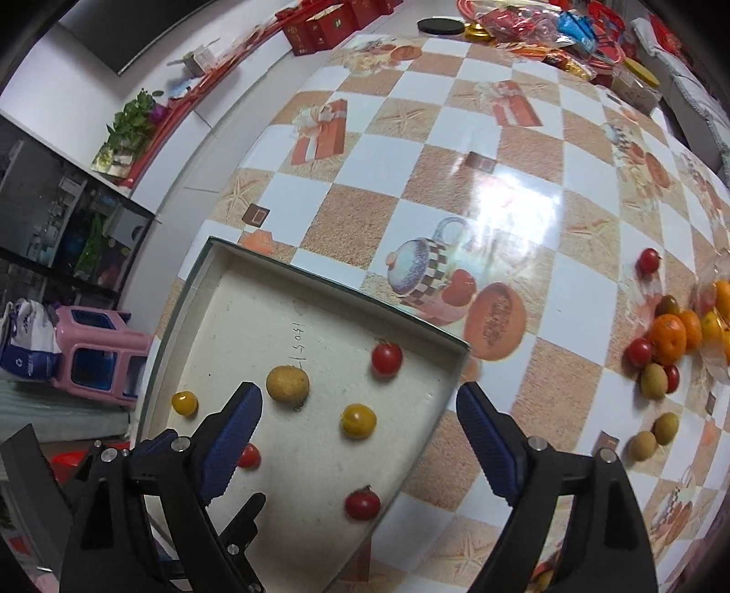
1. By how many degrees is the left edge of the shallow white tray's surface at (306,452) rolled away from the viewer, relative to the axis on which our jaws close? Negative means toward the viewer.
14
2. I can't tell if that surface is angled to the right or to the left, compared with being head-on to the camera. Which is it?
To the left
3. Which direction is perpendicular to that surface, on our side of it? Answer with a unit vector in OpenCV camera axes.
x=-0.21, y=-0.26, z=-0.94
